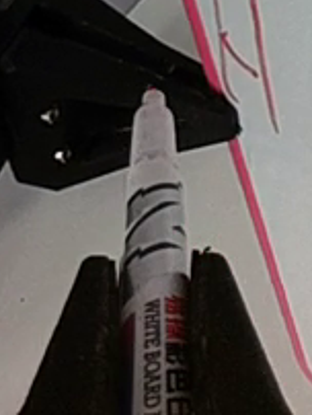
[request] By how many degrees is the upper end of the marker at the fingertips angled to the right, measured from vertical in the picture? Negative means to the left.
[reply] -1
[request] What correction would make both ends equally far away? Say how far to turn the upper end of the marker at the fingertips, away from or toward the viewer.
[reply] turn it toward the viewer by 56 degrees
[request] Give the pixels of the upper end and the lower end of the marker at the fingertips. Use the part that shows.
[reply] [154, 89] and [157, 414]
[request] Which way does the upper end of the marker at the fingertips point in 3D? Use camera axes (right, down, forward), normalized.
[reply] [-0.01, -0.57, 0.82]
